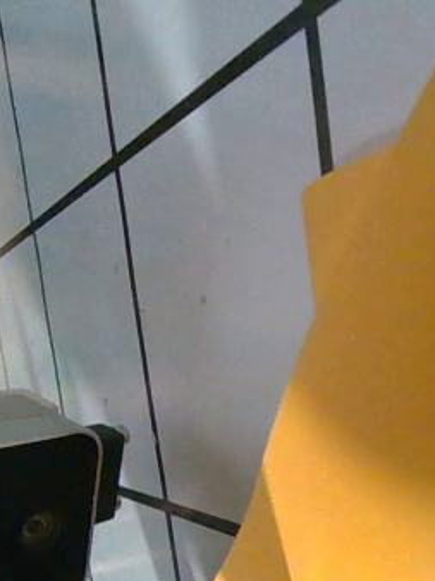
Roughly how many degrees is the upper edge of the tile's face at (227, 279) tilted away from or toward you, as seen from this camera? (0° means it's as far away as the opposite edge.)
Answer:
toward me by 7°
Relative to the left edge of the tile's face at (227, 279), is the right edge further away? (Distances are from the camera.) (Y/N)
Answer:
N
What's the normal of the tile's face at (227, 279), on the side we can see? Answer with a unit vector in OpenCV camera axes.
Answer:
[-0.89, 0.06, -0.44]
